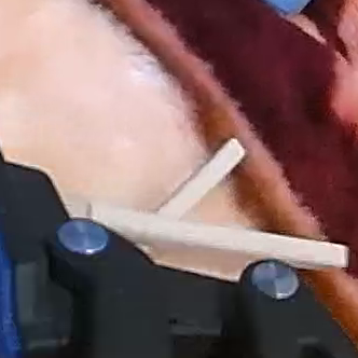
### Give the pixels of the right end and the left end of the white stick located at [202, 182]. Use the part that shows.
[242, 145] and [161, 218]

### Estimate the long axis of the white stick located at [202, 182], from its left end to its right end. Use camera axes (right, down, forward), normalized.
(0.60, -0.49, 0.63)

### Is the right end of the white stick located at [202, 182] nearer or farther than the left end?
Farther.

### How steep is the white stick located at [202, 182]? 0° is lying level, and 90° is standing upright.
5 deg.

